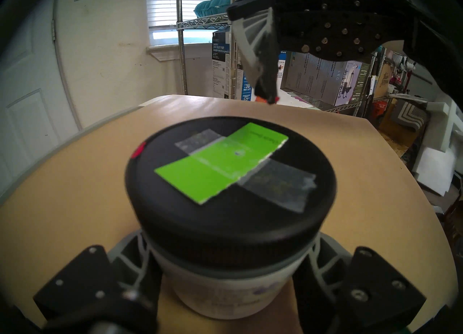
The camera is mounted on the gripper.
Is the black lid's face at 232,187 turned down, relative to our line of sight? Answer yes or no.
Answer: No.
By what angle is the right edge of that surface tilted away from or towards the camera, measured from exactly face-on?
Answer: 3 degrees away from the camera.
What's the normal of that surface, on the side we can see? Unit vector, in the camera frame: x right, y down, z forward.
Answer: x=0.04, y=-0.77, z=-0.64
